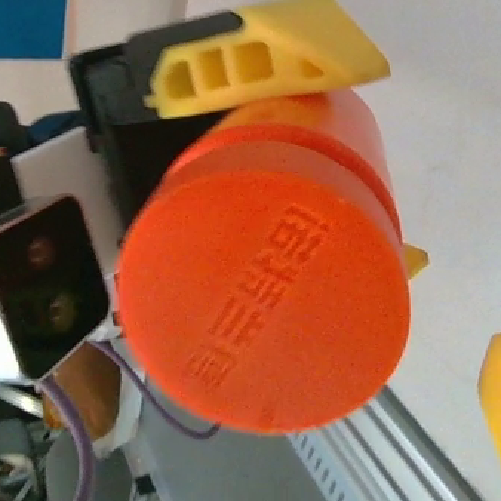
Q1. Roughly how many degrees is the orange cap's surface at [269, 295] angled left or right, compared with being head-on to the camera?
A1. left by 9 degrees

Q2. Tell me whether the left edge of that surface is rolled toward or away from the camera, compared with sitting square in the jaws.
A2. away

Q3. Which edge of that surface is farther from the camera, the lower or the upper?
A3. lower

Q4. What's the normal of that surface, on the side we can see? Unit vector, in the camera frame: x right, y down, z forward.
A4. [-0.16, 0.39, -0.91]

